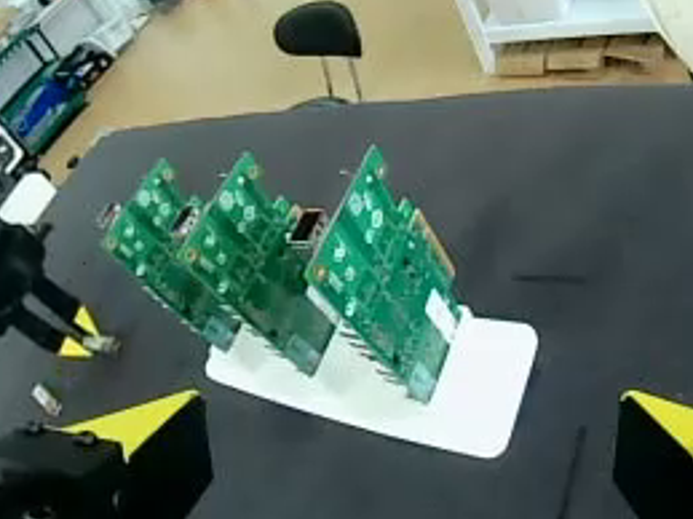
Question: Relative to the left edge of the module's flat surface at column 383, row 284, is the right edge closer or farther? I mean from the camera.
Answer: farther

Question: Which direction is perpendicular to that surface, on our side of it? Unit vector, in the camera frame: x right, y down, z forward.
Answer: x=0.80, y=0.07, z=-0.60

